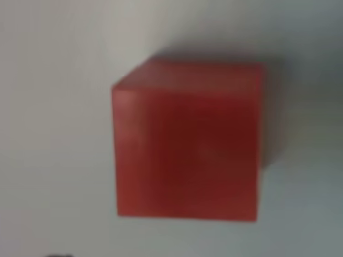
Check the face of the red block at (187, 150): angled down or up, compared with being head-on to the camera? Down
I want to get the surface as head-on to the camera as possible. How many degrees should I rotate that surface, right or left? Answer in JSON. {"turn": "right", "degrees": 10}
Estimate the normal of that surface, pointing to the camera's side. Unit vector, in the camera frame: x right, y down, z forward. x=-0.19, y=0.24, z=-0.95
